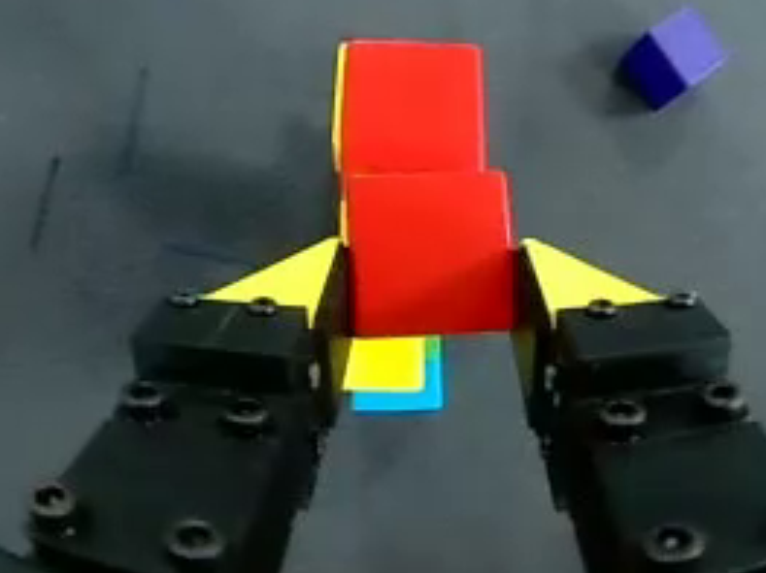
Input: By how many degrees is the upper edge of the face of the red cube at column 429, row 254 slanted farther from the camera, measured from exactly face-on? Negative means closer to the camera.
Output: 0
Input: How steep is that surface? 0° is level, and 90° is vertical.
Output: 7 deg
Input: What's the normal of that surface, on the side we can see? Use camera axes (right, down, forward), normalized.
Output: (0.00, 0.06, -1.00)
